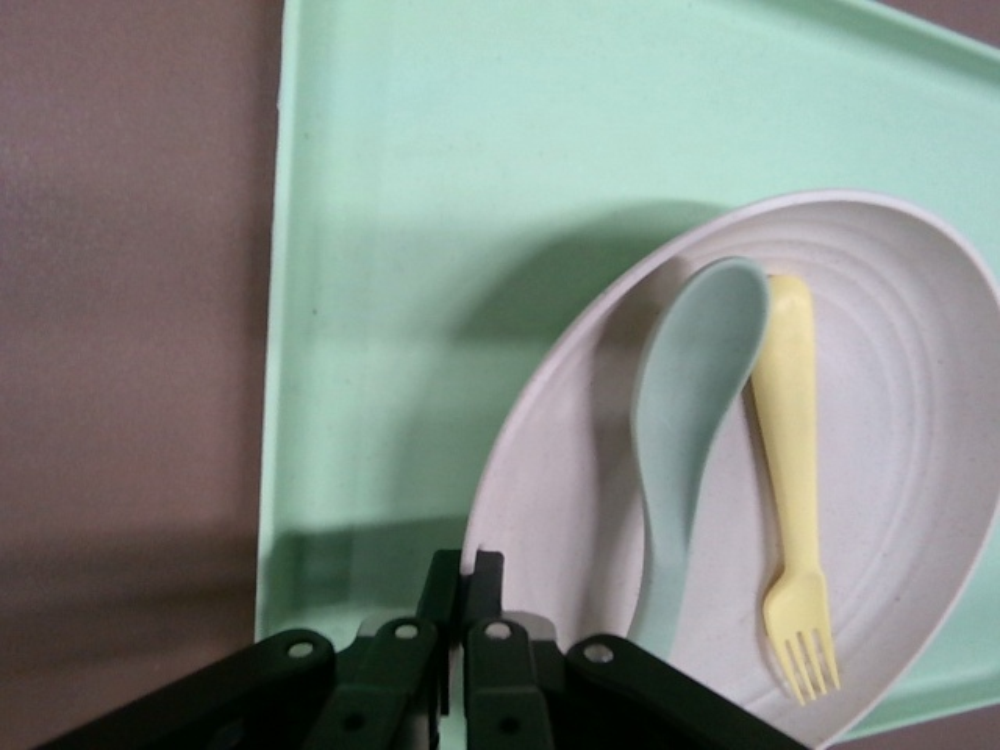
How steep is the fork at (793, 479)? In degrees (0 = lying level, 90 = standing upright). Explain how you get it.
Ends: lower (806, 704); upper (780, 275)
Axis, upper to lower (right, down, forward): [0.21, 0.93, 0.31]
Up: [0.34, 0.20, -0.92]
Result: 2 degrees
